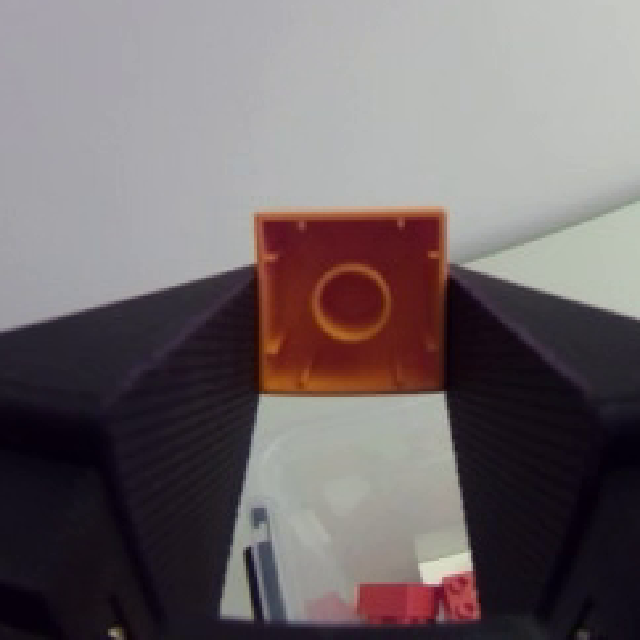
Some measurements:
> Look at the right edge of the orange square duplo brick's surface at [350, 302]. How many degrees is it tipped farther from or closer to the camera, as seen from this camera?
Closer by 2°
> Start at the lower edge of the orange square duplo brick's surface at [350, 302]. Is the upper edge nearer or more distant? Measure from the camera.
Nearer
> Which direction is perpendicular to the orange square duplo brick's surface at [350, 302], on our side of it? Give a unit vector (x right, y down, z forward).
[-0.08, 0.23, -0.97]
